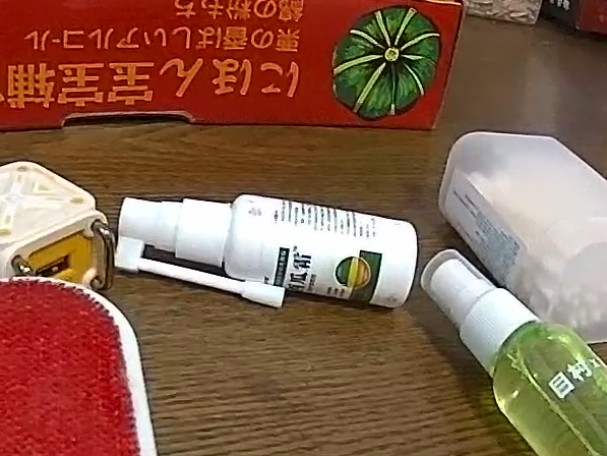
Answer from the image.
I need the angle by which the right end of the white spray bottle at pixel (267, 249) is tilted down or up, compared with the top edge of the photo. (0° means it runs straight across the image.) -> down by 5°
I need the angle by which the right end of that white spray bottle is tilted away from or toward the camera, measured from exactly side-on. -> toward the camera by 6°
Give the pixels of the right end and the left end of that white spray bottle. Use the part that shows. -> (418, 265) and (114, 237)
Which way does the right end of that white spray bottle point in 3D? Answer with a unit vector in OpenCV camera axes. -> (1.00, 0.08, -0.05)
